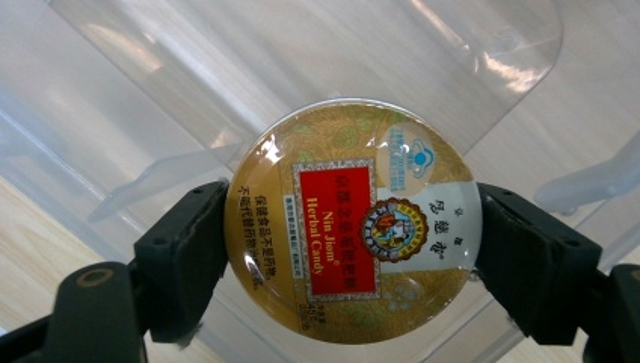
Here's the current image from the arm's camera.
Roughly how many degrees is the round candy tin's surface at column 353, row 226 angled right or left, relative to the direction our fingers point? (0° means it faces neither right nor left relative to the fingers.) 3 deg left
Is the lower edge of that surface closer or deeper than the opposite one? deeper
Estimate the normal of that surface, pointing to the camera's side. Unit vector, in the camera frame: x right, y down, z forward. [-0.04, 0.13, -0.99]
